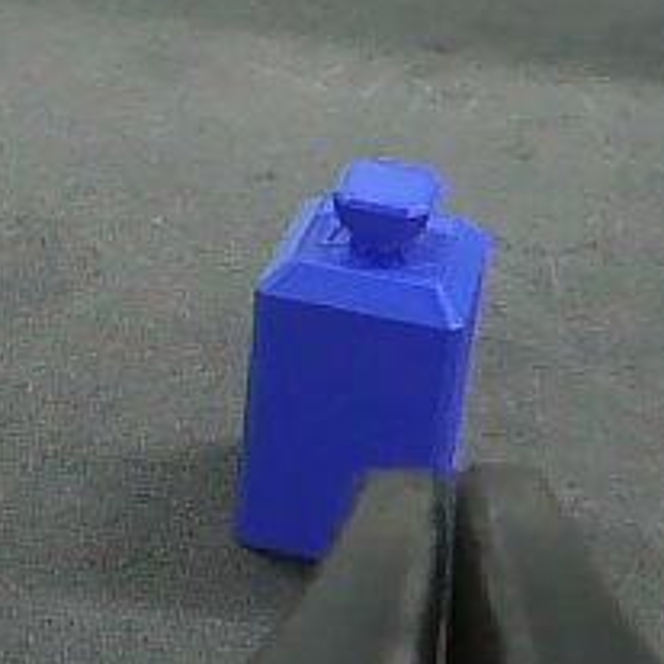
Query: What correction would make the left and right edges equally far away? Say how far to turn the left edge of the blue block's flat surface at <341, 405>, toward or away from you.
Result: Turn it toward me by 17°.
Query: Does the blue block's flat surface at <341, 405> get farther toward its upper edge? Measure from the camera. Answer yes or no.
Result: No.
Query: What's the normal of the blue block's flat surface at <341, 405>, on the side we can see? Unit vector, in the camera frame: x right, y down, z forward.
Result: [-0.26, 0.45, -0.85]
